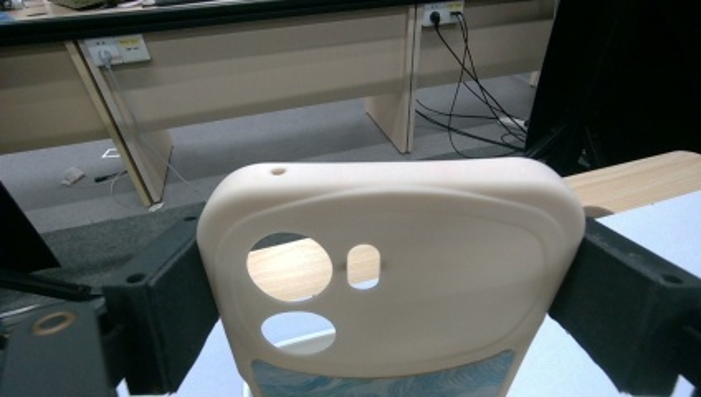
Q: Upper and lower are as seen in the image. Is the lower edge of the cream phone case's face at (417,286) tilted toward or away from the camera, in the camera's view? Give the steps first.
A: Normal (right, down, forward): [0.01, 0.43, -0.90]
Result: Away from the camera
